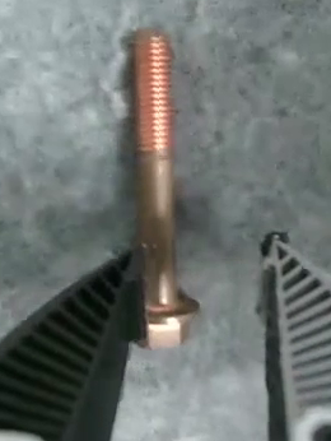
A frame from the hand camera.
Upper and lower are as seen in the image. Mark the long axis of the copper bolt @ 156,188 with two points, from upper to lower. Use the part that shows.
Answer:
149,30 and 163,347
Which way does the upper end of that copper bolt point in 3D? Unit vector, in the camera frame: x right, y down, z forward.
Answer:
[-0.04, -0.99, -0.09]
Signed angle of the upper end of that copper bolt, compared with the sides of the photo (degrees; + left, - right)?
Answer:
2
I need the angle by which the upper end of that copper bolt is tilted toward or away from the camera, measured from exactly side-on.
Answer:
toward by 2°
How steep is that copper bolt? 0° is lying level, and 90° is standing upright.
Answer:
4°
